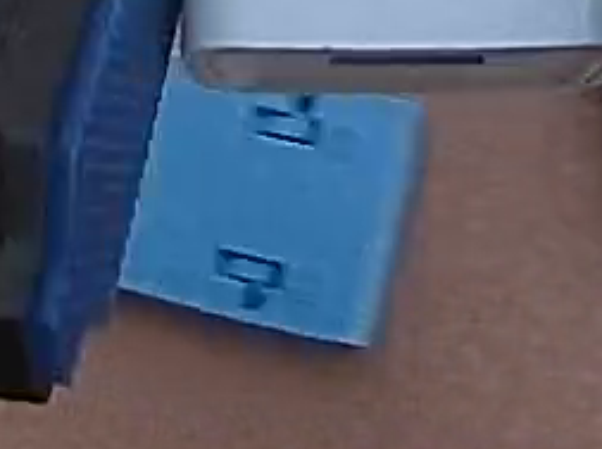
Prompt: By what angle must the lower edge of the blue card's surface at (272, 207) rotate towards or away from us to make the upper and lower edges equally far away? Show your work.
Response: Normal (right, down, forward): [-0.17, -0.10, -0.98]
Result: turn it 6° away from us

